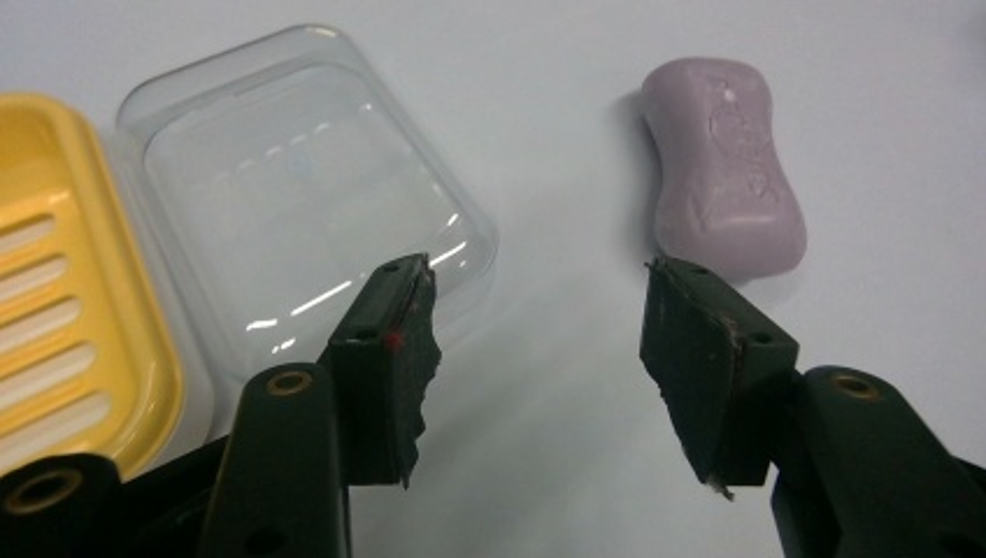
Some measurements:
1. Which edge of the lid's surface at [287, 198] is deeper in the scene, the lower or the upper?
the upper edge
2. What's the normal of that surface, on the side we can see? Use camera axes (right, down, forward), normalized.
x=0.07, y=-0.42, z=-0.91
